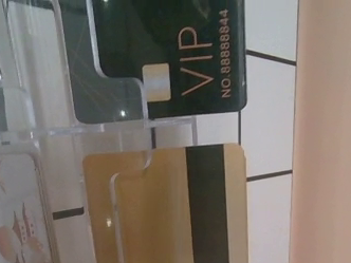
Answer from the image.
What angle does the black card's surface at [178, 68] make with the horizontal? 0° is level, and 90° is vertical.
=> 40 degrees.
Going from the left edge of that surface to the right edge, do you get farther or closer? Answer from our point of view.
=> Farther.
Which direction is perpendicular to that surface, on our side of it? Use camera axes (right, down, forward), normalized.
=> [0.20, 0.16, -0.97]
